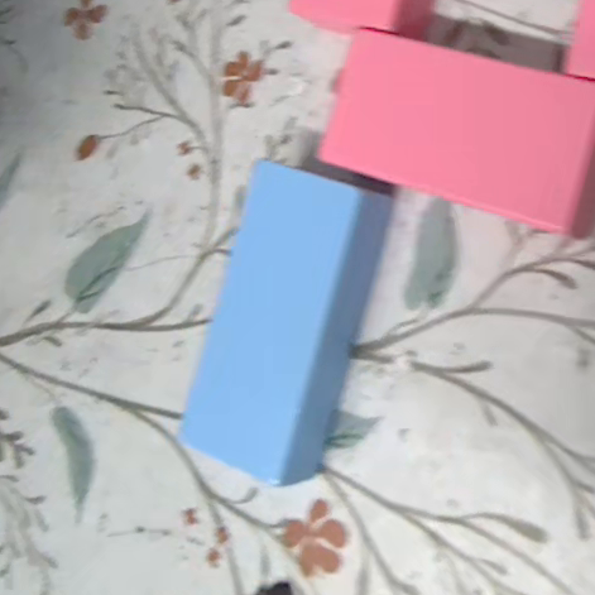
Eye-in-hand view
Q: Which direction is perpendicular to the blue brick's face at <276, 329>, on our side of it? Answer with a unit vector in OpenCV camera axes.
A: [-0.58, -0.06, -0.82]
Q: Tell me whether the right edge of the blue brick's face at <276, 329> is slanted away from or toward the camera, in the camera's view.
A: toward the camera
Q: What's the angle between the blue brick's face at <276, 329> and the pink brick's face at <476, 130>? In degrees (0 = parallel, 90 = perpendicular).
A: 1 degree
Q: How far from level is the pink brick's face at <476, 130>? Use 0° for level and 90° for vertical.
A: 1 degree
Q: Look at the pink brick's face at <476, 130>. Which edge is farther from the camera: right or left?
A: the left edge
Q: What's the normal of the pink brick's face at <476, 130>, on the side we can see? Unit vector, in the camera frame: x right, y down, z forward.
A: [-0.59, -0.04, -0.81]
